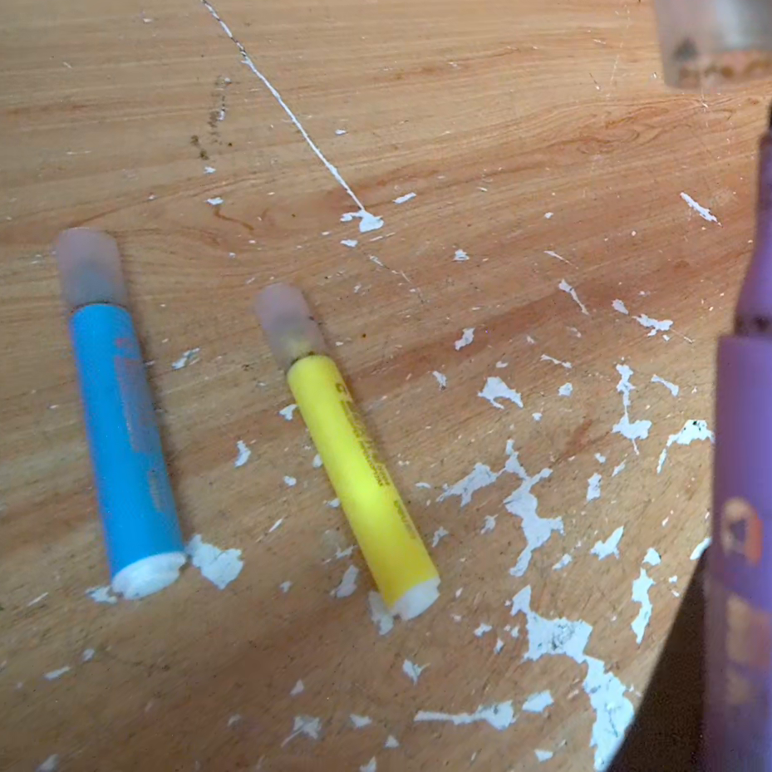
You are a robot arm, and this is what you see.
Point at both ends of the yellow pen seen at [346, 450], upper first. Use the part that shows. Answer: [269, 285] and [422, 612]
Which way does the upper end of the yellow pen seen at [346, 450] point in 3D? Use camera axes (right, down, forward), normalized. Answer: x=-0.40, y=-0.79, z=0.47
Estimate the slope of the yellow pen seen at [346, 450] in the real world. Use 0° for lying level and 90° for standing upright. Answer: 0°.
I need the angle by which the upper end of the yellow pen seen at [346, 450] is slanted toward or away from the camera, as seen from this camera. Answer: Away by 26°.
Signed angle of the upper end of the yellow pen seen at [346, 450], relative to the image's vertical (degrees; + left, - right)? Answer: 25
